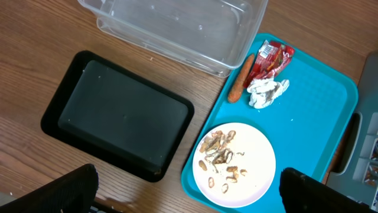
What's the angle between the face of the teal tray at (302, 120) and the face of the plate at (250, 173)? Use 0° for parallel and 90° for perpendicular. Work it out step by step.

Normal (right, down, forward): x=0.07, y=-0.03, z=-1.00
Other normal: x=0.04, y=0.01, z=-1.00
Result: 3 degrees.

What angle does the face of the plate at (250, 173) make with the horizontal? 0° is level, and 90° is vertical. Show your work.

Normal (right, down, forward): x=0.04, y=0.01, z=-1.00
Up: x=0.08, y=-0.03, z=-1.00
Result: 3 degrees.

